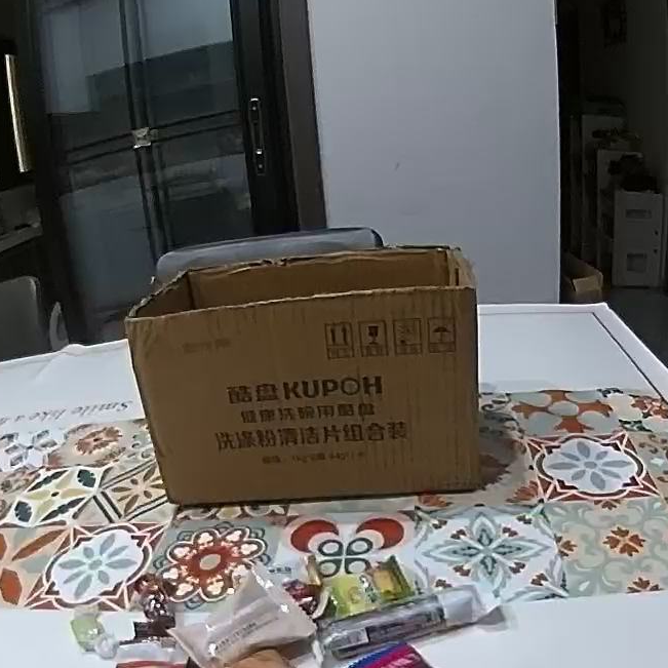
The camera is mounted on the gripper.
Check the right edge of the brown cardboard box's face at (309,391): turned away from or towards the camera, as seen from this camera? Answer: Towards.
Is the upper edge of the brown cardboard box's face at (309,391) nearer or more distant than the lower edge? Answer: Nearer.
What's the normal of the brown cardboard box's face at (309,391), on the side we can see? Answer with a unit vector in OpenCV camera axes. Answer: x=-0.10, y=0.34, z=-0.94
